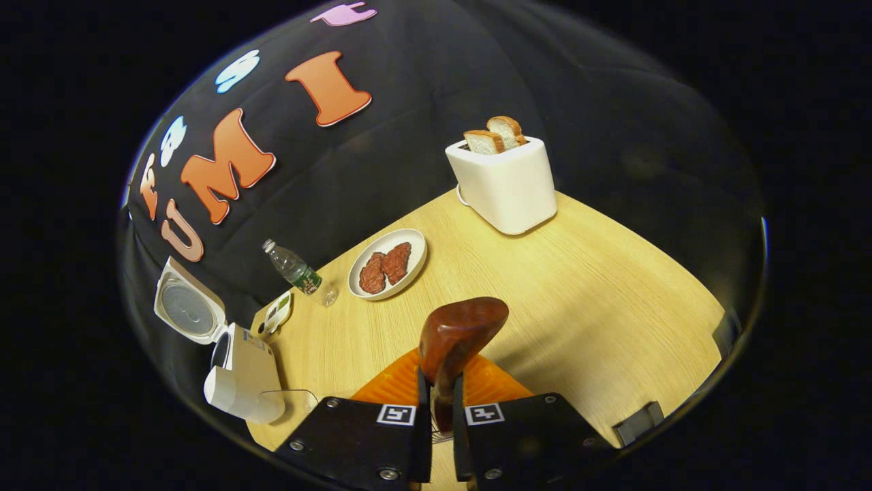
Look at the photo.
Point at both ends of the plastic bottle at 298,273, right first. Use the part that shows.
334,302 and 265,241
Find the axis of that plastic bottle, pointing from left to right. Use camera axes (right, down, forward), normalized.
x=0.51, y=0.71, z=0.48
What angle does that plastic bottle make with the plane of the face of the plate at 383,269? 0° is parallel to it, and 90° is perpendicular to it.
81 degrees
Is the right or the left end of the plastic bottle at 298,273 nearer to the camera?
left
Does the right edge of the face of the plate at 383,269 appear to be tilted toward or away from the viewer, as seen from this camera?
toward
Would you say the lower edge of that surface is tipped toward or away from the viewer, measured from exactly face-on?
toward
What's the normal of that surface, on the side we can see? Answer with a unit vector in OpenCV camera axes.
x=-0.45, y=-0.64, z=-0.62
